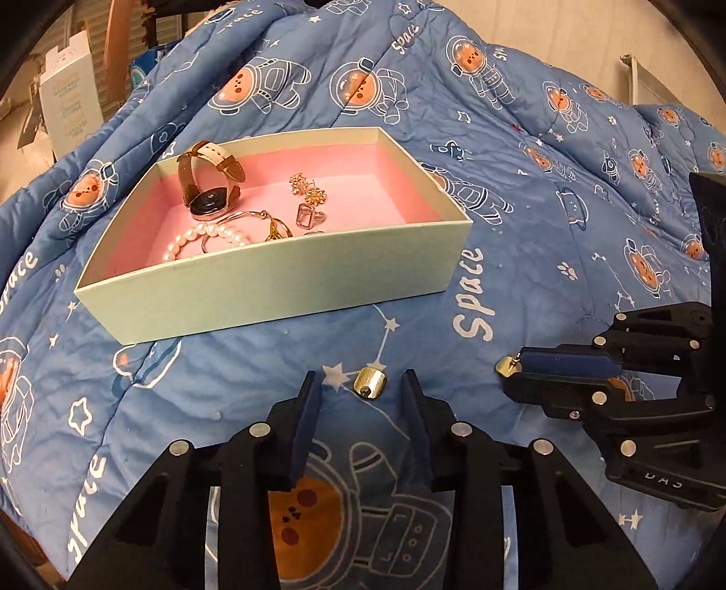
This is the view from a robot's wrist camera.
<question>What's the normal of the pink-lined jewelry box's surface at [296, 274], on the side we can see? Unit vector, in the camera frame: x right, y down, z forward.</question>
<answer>[0.25, 0.75, -0.61]</answer>
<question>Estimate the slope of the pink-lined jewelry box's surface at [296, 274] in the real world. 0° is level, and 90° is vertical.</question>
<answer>89°</answer>
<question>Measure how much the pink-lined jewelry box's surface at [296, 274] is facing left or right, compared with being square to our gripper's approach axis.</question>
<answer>right by 18°</answer>
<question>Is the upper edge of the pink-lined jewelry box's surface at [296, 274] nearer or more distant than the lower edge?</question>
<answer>nearer</answer>
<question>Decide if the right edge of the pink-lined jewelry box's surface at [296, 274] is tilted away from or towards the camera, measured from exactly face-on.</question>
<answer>away</answer>
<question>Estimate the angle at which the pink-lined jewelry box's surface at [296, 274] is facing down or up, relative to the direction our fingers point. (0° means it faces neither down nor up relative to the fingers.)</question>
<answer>down by 38°</answer>
